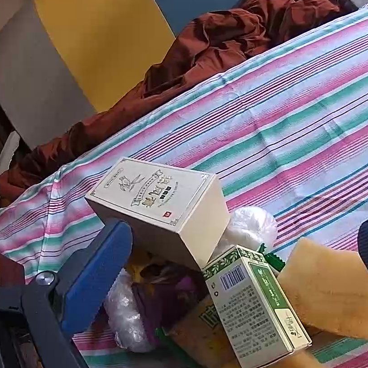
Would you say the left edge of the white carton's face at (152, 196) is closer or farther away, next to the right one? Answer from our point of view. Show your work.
Normal (right, down, forward): [-0.34, -0.66, -0.67]
Result: Farther away.
